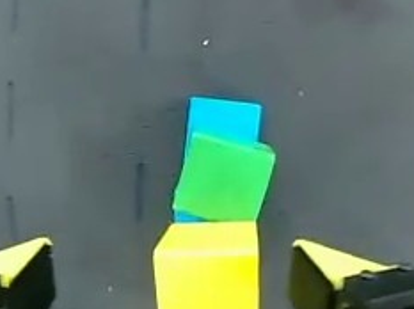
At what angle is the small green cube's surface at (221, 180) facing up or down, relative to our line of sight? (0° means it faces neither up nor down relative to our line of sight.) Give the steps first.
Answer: Normal (right, down, forward): [-0.10, 0.12, -0.99]
Result: Down by 11°
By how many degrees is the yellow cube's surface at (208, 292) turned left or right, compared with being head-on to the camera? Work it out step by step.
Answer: Normal (right, down, forward): [-0.08, 0.13, -0.99]
Result: Left by 5°
